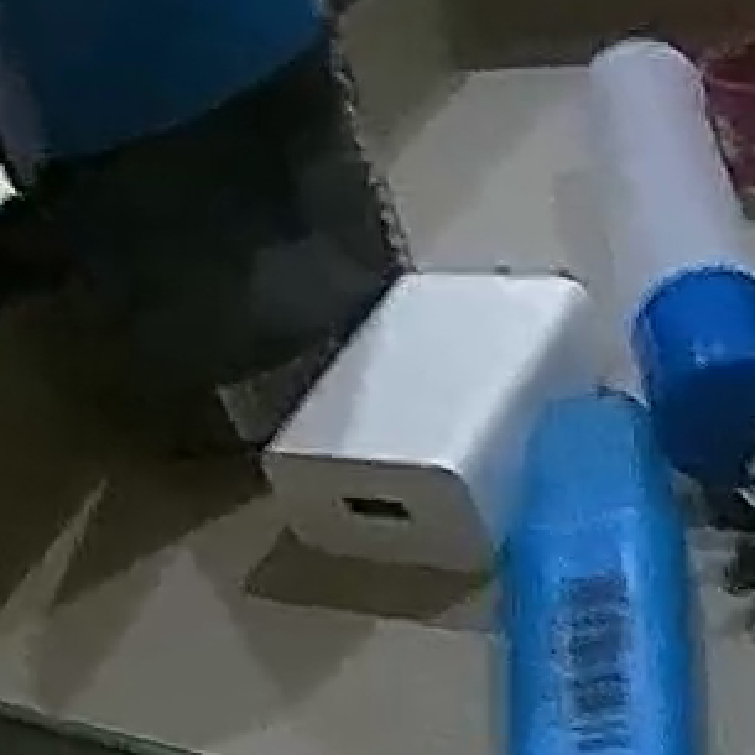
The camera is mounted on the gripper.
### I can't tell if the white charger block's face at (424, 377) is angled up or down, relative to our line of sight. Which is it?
Up.

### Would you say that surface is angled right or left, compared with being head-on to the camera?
Left.

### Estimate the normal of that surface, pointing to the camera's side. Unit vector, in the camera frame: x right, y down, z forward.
x=-0.31, y=-0.77, z=-0.56

